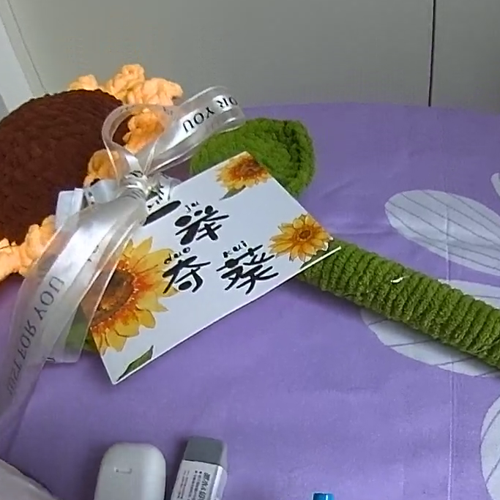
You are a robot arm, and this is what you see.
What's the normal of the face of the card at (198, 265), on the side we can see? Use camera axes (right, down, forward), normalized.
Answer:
[-0.19, -0.63, -0.75]
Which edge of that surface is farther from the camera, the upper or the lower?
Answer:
upper
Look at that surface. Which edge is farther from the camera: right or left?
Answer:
left
